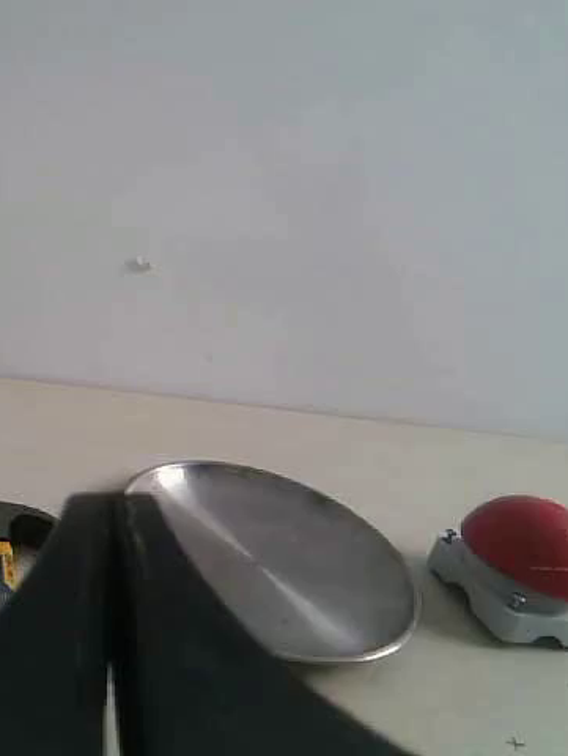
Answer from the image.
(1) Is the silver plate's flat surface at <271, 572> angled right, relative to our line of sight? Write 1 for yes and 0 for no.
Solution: 1
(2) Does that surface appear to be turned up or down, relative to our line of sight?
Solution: Up
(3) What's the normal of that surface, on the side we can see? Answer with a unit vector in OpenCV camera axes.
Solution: [0.27, -0.89, -0.36]
